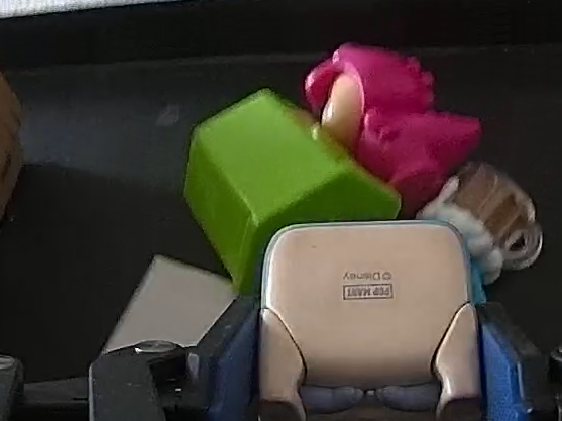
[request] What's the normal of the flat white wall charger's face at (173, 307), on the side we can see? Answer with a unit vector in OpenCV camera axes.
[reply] (-0.28, -0.56, -0.78)
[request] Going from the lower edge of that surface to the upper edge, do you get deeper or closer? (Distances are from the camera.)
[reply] Deeper.
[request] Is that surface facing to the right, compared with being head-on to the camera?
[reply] No.
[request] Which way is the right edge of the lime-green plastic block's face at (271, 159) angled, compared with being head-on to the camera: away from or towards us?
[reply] Towards.
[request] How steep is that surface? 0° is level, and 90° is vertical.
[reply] 2 degrees.
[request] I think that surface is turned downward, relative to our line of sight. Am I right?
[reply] No.
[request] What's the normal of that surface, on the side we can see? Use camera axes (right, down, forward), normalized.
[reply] (-0.26, -0.64, -0.73)
